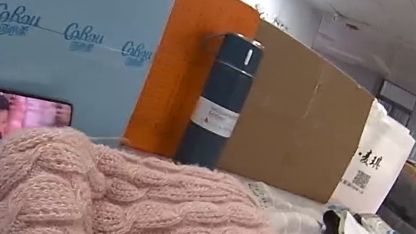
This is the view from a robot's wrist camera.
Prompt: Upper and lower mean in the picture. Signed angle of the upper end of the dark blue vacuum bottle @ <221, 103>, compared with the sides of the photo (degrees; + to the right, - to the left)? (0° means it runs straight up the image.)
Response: 22

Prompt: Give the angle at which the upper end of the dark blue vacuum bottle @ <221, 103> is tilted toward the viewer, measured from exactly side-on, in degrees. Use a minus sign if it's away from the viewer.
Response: 4

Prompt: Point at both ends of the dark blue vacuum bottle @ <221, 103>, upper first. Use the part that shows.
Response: <246, 36> and <193, 168>

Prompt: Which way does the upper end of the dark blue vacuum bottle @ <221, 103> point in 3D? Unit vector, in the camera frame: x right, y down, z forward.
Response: (0.40, -0.91, -0.11)

